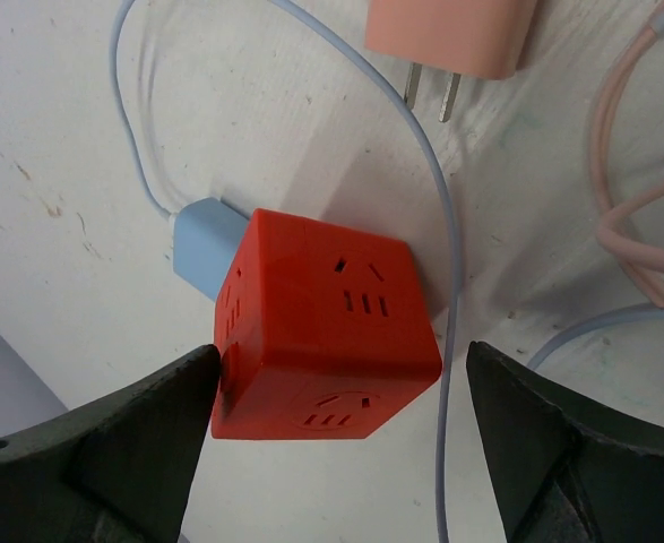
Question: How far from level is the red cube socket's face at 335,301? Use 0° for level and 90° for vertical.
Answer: 89 degrees

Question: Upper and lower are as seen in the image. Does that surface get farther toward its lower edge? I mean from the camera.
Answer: nope

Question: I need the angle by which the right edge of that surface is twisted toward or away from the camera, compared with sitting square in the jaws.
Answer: away by 27 degrees

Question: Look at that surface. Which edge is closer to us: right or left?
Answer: left

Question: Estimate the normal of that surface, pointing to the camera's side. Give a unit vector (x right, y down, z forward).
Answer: x=0.41, y=-0.61, z=-0.68

